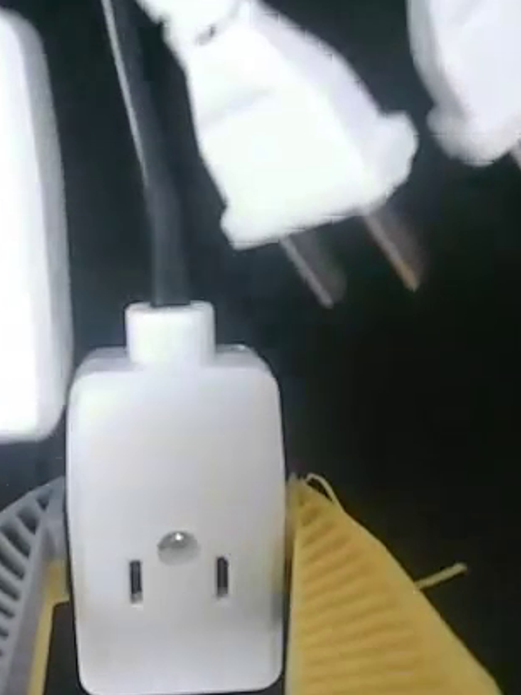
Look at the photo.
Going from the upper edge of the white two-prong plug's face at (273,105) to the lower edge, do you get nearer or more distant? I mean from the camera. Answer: more distant
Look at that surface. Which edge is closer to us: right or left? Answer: right
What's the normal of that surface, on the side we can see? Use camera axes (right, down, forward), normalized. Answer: (-0.37, 0.54, -0.75)
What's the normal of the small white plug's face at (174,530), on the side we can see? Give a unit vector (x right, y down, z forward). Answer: (0.10, 0.22, -0.97)
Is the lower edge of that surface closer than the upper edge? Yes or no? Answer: no
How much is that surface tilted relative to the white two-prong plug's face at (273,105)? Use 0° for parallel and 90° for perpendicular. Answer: 36°
